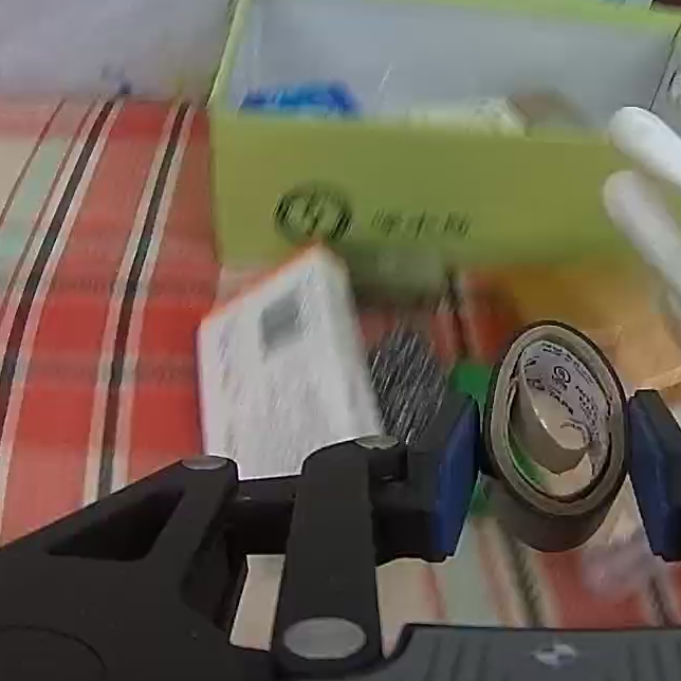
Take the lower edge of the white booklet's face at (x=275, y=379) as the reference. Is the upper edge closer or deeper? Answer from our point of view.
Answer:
Deeper
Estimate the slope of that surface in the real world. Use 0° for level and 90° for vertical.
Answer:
43 deg
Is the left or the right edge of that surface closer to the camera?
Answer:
The right edge
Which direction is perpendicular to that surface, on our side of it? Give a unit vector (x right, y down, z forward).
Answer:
[-0.62, -0.37, -0.69]
